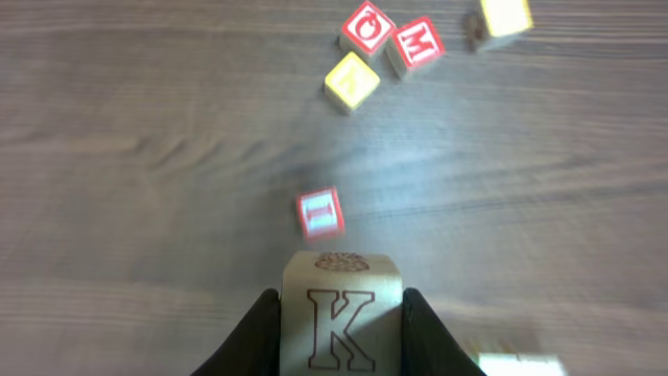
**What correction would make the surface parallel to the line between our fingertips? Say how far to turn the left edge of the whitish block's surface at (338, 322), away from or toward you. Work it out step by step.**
Normal (right, down, forward): [0.01, -0.04, -1.00]
Line between the fingertips: [1.00, 0.01, 0.00]
Result: Turn it 1 degree away from me.

